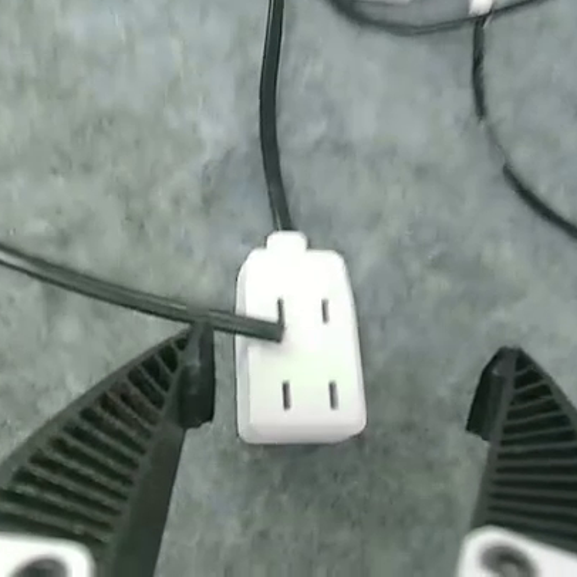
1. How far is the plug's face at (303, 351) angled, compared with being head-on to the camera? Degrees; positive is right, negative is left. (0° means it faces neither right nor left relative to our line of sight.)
10
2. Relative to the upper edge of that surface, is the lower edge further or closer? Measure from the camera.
closer
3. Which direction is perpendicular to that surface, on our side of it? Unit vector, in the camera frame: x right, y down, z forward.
(0.15, -0.30, -0.94)
